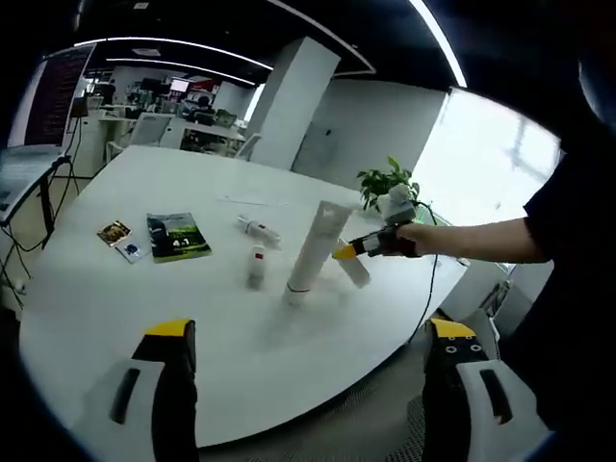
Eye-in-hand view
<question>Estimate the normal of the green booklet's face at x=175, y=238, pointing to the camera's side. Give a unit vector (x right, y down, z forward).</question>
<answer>(0.39, -0.83, -0.41)</answer>
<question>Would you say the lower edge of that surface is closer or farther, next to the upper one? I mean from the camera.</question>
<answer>closer</answer>
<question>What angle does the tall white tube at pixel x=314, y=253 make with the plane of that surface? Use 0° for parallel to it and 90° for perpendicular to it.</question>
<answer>88 degrees</answer>
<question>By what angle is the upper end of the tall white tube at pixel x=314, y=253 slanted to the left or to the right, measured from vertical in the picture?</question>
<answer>27 degrees right</answer>
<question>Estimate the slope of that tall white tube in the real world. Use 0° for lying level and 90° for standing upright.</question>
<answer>88 degrees</answer>
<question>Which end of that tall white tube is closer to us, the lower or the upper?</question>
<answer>upper</answer>
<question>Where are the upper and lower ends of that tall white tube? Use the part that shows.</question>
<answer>x=339, y=203 and x=288, y=303</answer>
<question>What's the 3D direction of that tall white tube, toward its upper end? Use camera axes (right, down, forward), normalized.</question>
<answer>(0.39, -0.84, -0.38)</answer>
